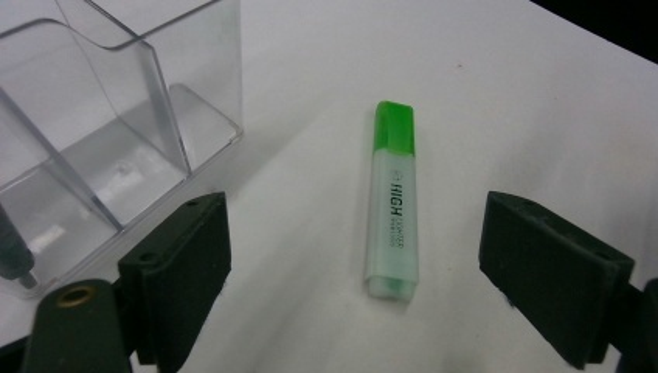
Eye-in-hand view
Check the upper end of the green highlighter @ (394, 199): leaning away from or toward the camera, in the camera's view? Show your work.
Ends: upper (394, 101); lower (394, 299)
Axis, lower to upper (right, down, forward): [0.10, -0.84, 0.53]
Result: away
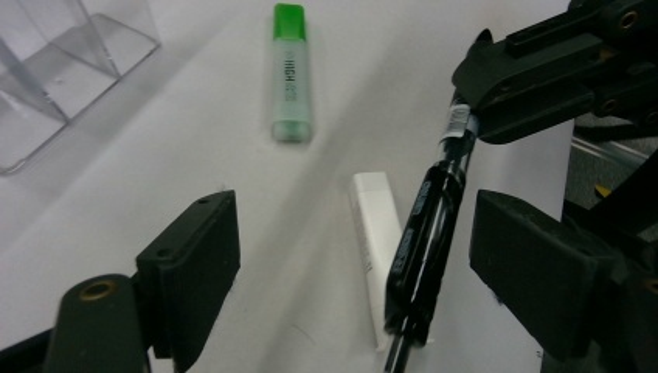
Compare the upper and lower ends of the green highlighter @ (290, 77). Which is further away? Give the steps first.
Ends: upper (288, 3); lower (291, 142)
Axis, lower to upper (right, down, forward): [-0.07, -0.88, 0.47]
Result: upper
